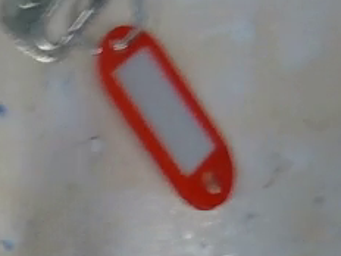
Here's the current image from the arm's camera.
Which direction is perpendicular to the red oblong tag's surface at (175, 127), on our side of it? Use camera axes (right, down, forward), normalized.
[0.59, -0.35, -0.72]
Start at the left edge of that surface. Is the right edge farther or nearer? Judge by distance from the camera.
farther
